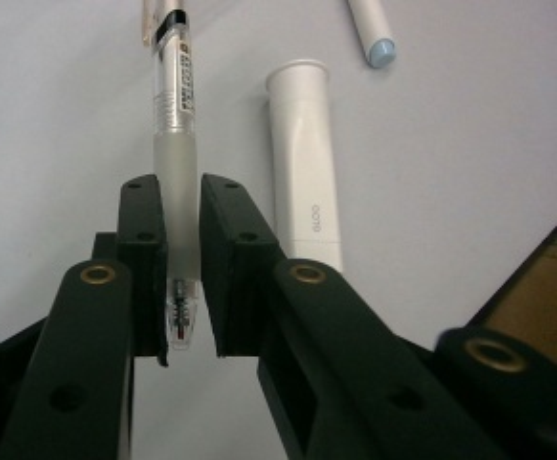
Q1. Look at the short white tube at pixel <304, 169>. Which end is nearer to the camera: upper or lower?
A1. The lower end.

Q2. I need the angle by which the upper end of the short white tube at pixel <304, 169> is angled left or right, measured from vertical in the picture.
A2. 4 degrees left.

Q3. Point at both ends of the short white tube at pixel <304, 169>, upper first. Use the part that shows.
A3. <295, 61> and <311, 272>

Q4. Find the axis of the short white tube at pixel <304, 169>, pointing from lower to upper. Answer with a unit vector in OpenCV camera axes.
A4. (-0.05, -0.96, 0.26)

